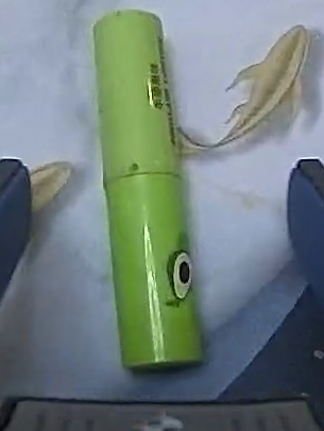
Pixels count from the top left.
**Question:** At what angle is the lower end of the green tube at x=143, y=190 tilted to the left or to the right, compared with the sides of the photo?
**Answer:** to the right by 5 deg

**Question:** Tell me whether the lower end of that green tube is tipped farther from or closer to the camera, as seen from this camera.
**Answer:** closer to the camera

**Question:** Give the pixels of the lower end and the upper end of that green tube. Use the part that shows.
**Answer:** x=160, y=369 and x=127, y=10

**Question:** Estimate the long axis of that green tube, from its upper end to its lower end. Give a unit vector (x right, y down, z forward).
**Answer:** [0.10, 0.96, -0.25]

